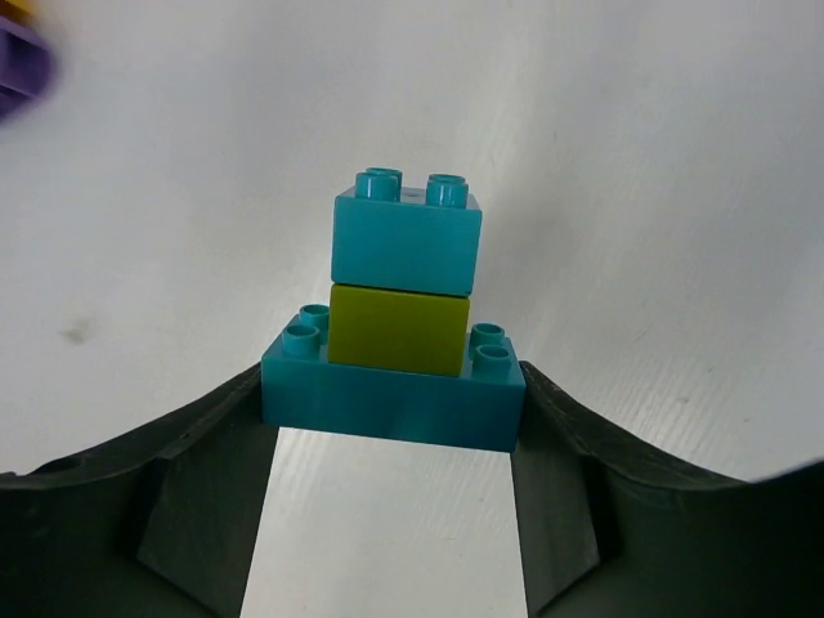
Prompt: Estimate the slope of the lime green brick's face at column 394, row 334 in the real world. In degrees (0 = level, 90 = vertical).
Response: 15°

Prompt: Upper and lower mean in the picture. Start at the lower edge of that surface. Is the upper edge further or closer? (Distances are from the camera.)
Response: Closer

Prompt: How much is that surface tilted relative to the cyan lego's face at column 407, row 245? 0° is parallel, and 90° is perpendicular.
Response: 6°

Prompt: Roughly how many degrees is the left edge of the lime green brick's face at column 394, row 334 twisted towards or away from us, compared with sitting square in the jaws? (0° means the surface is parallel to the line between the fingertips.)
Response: Away from us by 4°

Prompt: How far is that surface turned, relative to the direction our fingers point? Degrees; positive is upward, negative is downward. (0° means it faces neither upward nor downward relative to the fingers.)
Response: 31

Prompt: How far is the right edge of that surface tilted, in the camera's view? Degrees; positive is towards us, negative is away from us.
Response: 6

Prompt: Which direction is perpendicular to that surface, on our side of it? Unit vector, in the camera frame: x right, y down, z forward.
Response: (-0.07, 0.32, -0.95)

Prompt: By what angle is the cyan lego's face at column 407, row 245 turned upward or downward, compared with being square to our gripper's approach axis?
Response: Upward by 37°

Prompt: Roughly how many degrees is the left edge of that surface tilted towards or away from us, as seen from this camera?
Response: Away from us by 4°

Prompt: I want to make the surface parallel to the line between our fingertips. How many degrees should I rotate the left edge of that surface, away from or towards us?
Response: Turn it towards us by 4°

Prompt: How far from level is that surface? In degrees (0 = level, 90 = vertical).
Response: 11°

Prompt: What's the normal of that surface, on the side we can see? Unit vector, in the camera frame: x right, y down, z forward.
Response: (-0.06, 0.23, -0.97)

